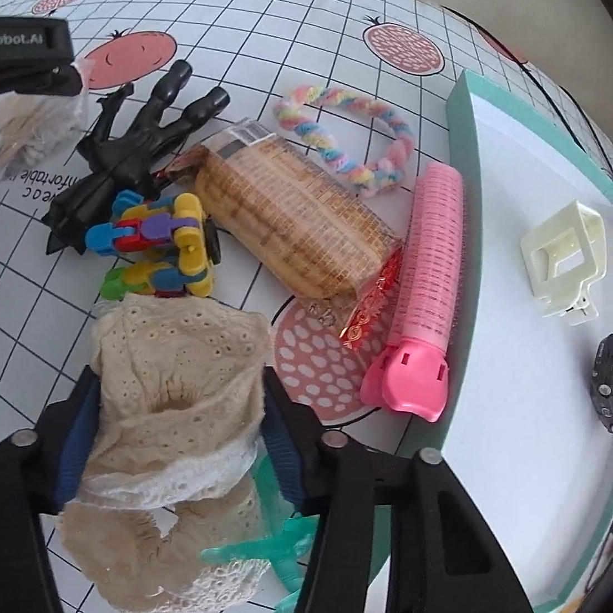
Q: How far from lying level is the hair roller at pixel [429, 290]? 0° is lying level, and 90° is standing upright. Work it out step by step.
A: Ends: upper [439, 162]; lower [397, 413]
Axis, lower to upper (right, down, forward): [0.31, -0.92, 0.26]
Up: [0.18, -0.19, -0.97]
Result: 1 deg
